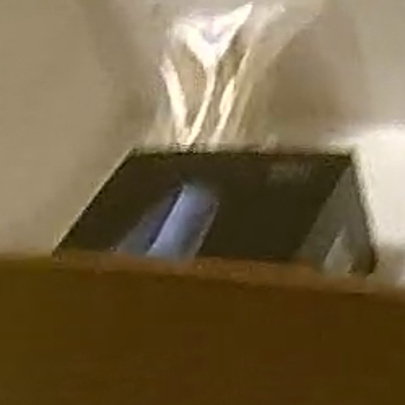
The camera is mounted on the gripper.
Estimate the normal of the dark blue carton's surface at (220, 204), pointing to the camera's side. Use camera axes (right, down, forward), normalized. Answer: (-0.21, -0.82, -0.53)
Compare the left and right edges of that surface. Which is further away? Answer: left
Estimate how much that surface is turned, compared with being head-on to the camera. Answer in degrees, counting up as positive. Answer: 57
